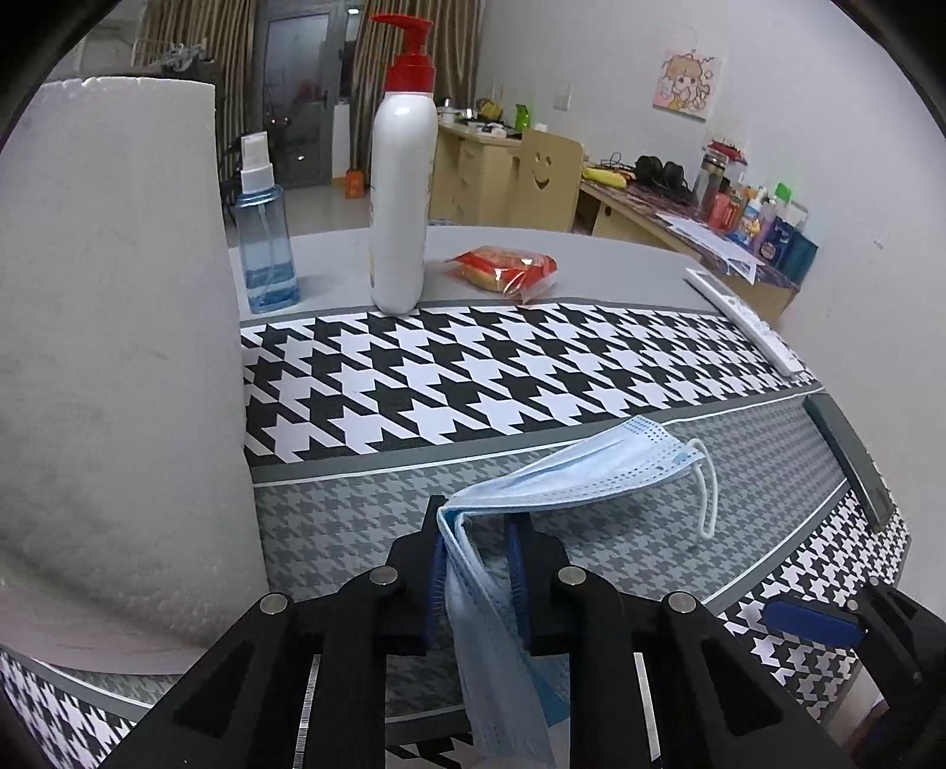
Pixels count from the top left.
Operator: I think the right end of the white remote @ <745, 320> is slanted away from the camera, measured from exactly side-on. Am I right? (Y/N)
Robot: N
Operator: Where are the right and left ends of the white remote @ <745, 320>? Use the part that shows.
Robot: <800, 378> and <686, 267>
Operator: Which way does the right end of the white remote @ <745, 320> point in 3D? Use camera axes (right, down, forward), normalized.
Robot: [0.30, 0.69, -0.66]
